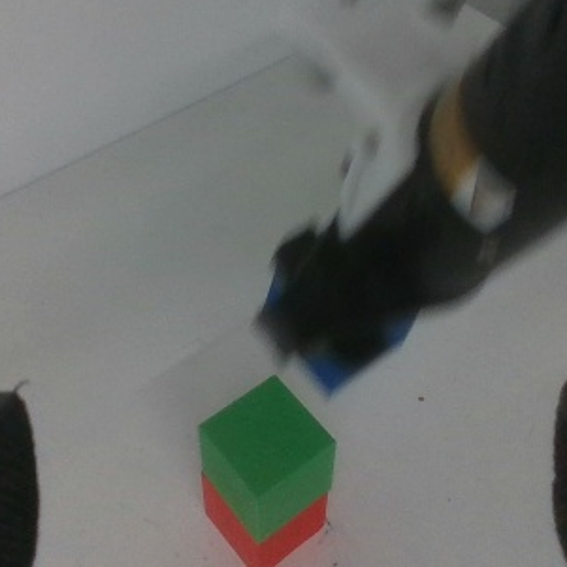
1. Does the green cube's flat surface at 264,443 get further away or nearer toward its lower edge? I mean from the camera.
Nearer.
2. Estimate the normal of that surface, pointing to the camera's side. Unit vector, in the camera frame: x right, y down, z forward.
[0.06, -0.58, -0.82]
